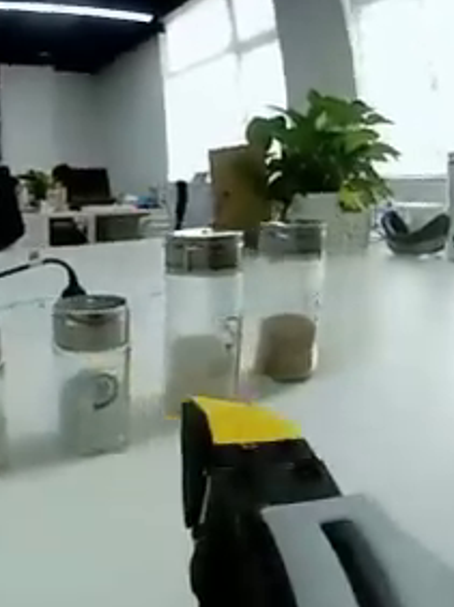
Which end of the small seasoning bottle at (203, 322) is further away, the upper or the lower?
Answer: the lower end
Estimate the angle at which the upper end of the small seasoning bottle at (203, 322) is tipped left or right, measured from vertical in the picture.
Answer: 1° right
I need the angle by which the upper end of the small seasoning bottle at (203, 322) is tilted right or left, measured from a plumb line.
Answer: 2° left
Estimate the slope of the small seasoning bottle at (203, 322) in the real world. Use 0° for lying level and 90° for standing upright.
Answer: 87°
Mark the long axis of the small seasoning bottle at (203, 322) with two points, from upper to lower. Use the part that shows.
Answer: (203, 229) and (198, 415)
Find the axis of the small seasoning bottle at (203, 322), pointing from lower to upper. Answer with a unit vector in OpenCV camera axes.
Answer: (0.00, -0.98, -0.21)
